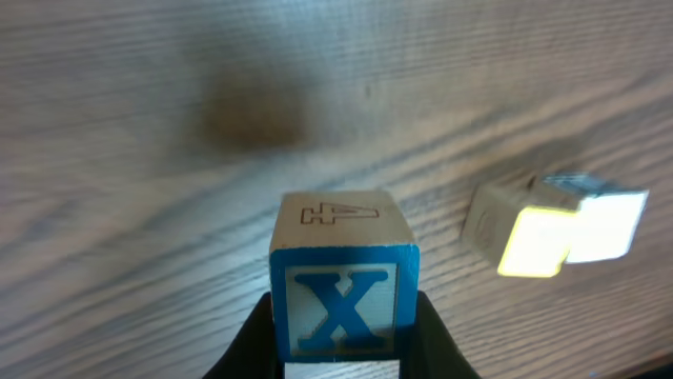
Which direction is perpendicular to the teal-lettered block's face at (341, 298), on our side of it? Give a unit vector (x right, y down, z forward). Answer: x=0.01, y=0.30, z=-0.95
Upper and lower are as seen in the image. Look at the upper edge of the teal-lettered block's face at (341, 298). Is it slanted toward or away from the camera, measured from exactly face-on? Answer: Toward the camera.
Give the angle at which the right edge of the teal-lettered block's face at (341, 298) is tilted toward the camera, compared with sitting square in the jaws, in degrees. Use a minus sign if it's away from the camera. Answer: -1
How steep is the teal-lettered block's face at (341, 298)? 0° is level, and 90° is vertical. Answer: 10°.
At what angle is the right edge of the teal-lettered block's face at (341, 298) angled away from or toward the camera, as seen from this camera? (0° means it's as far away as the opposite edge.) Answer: Away from the camera by 1°.
